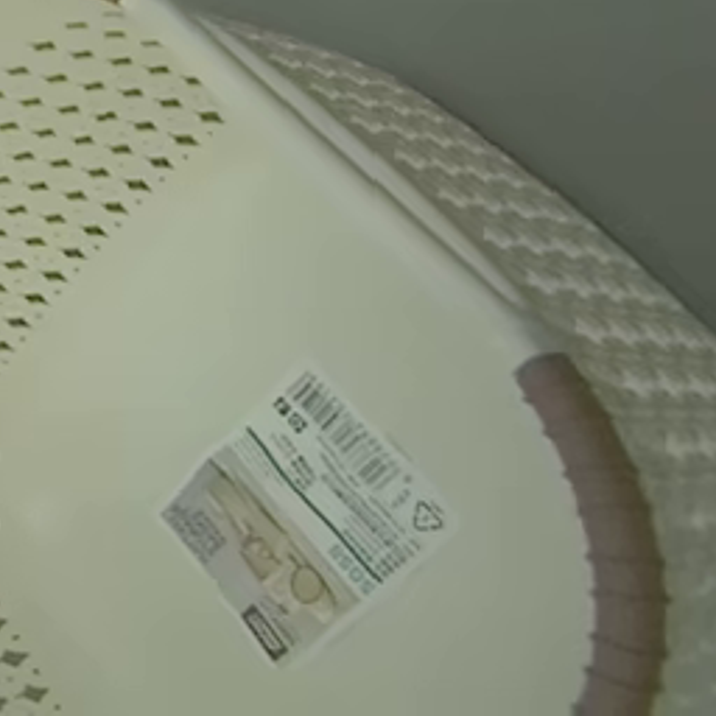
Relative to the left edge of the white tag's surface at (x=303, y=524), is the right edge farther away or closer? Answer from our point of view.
closer
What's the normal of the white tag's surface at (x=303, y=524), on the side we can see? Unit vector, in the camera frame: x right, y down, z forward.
(-0.52, 0.11, -0.85)
